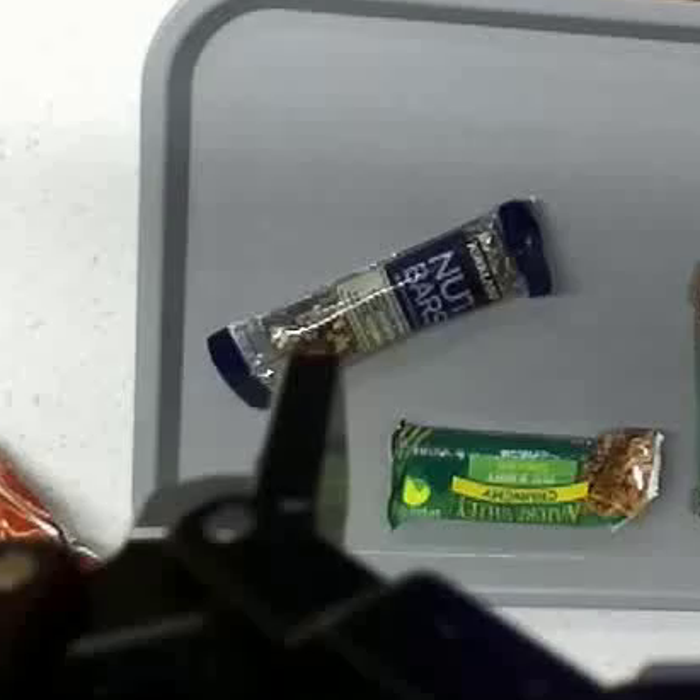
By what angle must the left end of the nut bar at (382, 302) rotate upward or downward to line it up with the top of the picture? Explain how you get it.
Ends: left (214, 368); right (548, 237)
Result: Turn it upward by 21 degrees
